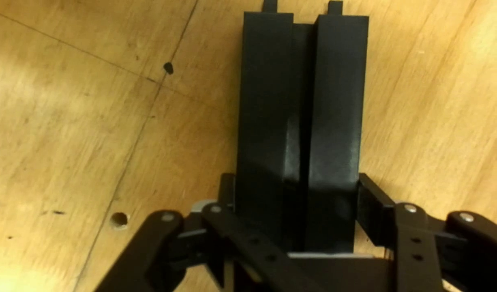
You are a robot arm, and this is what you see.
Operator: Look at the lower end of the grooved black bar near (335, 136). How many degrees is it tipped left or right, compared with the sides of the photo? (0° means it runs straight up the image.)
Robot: 3 degrees left
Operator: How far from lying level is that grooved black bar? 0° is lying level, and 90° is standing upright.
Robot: 0 degrees
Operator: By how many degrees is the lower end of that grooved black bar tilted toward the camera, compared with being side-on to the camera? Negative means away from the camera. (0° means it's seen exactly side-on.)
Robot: 0
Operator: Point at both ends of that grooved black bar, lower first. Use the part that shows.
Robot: (328, 253) and (342, 13)
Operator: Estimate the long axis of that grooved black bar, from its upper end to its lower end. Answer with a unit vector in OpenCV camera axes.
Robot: (-0.04, 1.00, 0.04)
